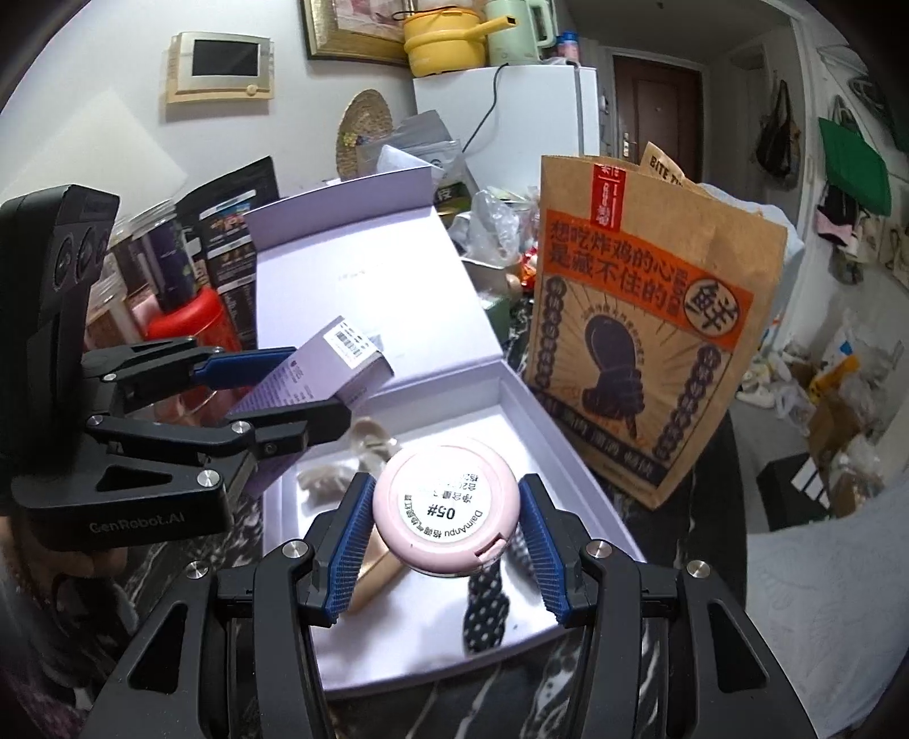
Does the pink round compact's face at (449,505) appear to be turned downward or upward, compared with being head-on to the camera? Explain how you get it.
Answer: Normal (right, down, forward): x=-0.05, y=-0.62, z=-0.78
Result: Up.
